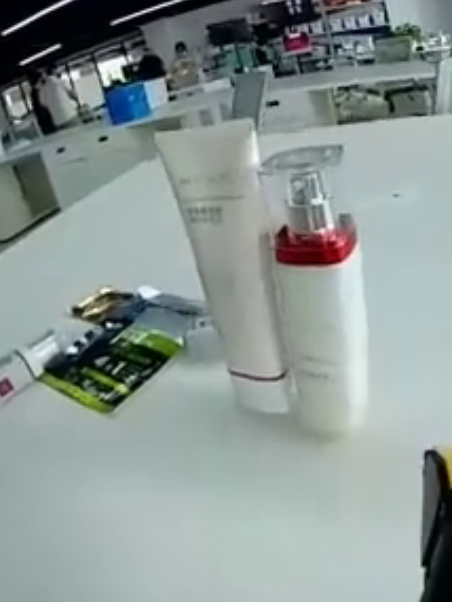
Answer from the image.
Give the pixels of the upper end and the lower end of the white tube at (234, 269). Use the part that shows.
(199, 123) and (265, 415)

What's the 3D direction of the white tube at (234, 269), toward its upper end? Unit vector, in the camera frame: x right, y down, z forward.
(-0.21, -0.88, -0.43)

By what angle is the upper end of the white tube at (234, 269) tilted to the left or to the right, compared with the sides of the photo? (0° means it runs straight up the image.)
13° left

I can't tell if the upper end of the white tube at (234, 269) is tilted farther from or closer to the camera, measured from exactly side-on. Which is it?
Closer

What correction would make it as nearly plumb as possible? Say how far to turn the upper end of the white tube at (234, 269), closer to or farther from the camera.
Turn it 4° closer to the camera

